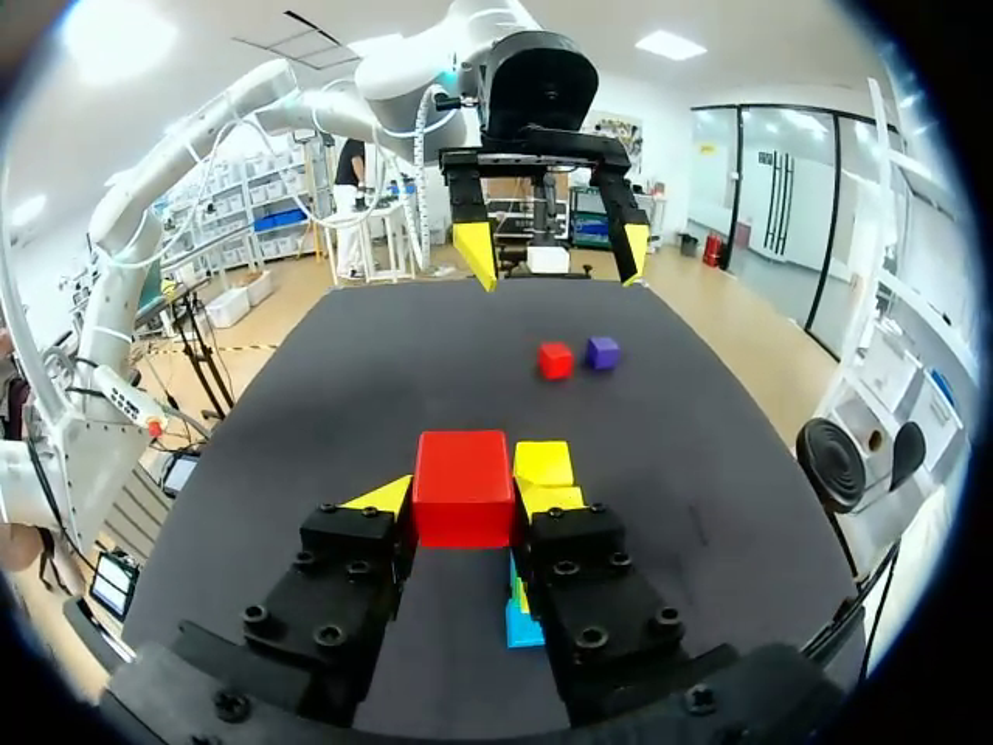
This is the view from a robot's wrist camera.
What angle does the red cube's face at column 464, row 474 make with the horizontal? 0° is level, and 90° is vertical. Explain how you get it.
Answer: Normal (right, down, forward): [0.04, -0.84, -0.55]
Up: [0.02, -0.81, -0.59]
Result: 3°
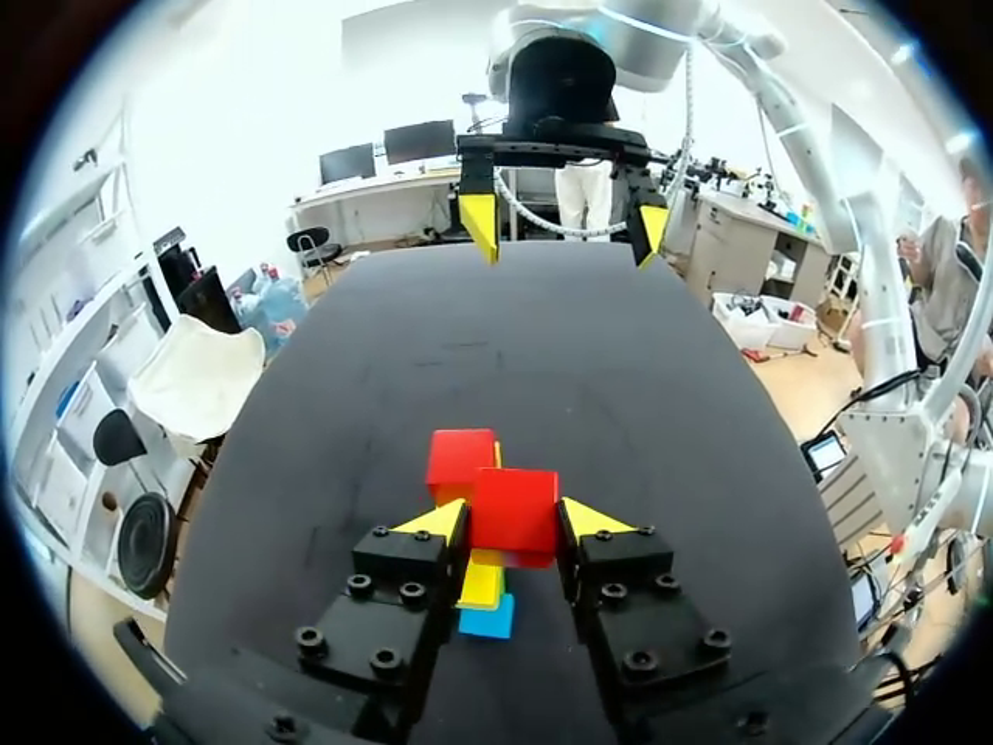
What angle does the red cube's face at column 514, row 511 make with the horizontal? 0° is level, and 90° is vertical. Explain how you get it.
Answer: Normal (right, down, forward): [-0.05, -0.71, -0.70]
Up: [-0.05, -0.74, -0.67]
Result: 3°
